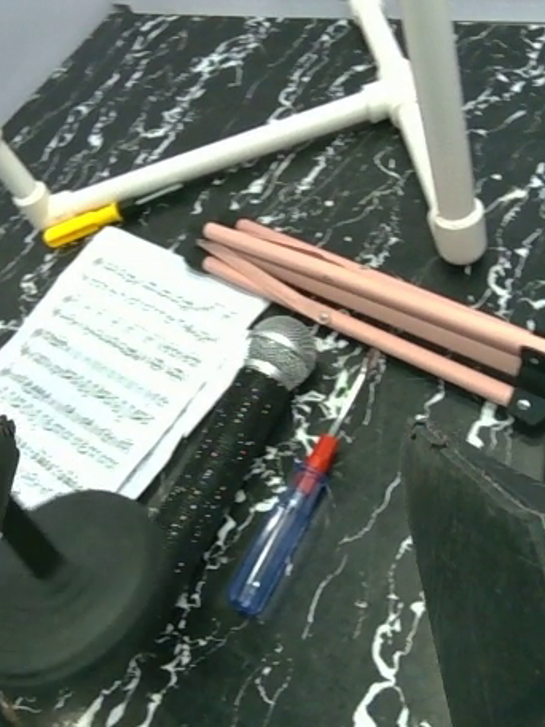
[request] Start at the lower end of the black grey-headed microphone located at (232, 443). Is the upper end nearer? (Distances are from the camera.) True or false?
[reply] False.
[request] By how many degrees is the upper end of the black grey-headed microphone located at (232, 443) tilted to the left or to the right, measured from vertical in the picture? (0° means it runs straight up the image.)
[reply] Right by 30°.
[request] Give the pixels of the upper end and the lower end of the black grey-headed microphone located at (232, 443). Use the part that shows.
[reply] (301, 322) and (159, 569)
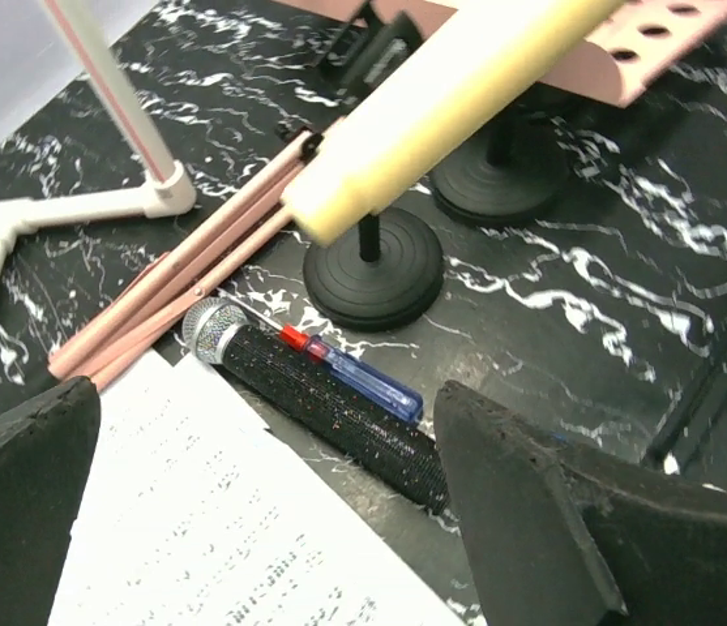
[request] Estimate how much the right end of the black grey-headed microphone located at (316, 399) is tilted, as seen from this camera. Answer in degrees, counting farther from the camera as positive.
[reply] -19
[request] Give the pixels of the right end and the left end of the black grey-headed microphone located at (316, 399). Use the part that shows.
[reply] (453, 494) and (189, 310)
